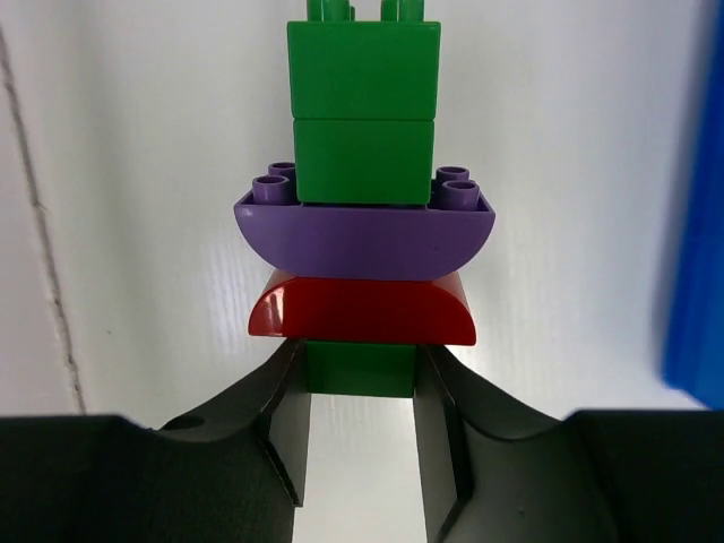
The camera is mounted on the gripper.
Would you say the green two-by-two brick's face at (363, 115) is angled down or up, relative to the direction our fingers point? up
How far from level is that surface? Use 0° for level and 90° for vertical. 14 degrees
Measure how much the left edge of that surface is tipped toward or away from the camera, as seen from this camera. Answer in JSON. {"direction": "away", "degrees": 4}
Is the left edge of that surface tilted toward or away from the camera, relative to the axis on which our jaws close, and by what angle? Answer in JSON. {"direction": "away", "degrees": 4}
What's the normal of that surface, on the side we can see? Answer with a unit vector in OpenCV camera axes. [-0.08, 0.39, -0.92]
